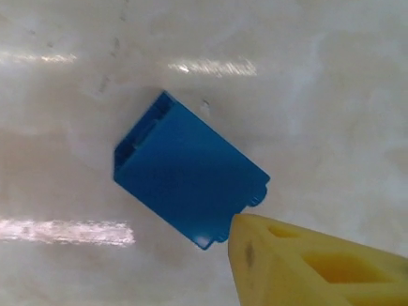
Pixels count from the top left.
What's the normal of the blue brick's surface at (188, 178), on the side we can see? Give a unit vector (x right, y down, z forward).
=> x=0.23, y=0.30, z=-0.93
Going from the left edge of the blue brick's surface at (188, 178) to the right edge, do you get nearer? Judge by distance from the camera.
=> no
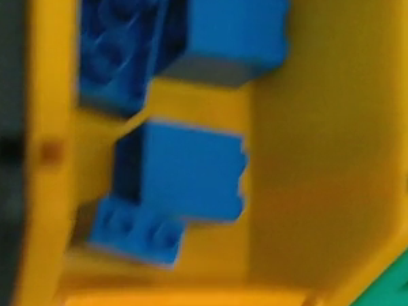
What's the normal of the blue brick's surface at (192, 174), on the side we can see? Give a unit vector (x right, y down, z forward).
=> x=0.48, y=-0.19, z=-0.86
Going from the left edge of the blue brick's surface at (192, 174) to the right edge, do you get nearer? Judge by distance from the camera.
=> no
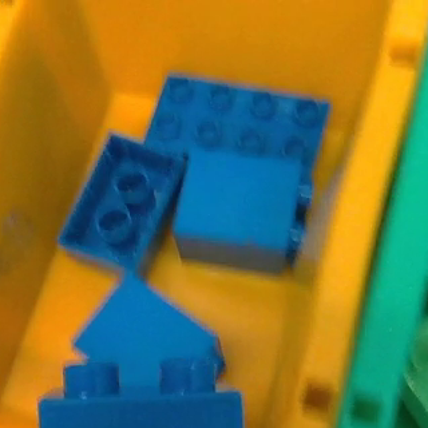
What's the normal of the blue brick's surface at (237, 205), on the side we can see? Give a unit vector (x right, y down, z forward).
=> x=-0.04, y=-0.41, z=-0.91
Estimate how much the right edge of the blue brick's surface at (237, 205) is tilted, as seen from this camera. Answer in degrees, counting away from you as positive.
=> 0
